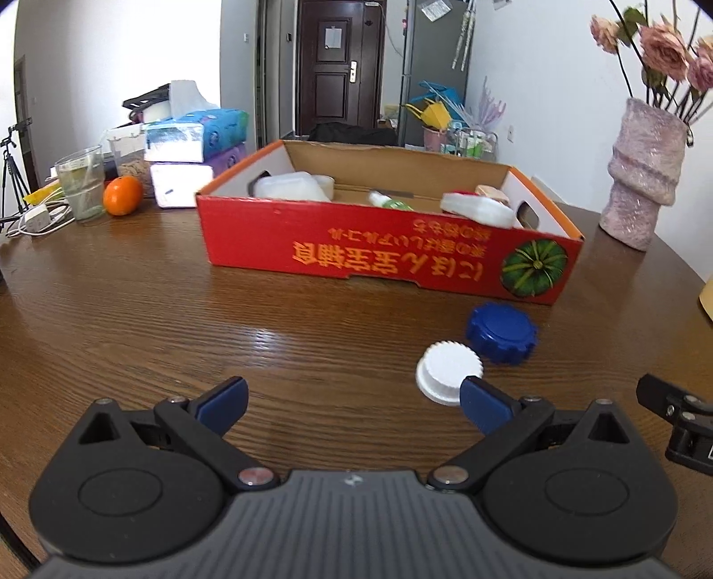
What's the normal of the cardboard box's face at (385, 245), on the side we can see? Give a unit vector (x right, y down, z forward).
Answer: x=-0.13, y=0.64, z=-0.76
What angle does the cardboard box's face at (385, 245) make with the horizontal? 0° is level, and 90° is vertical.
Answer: 86 deg
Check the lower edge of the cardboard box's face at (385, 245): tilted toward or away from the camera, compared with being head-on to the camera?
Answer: Away from the camera
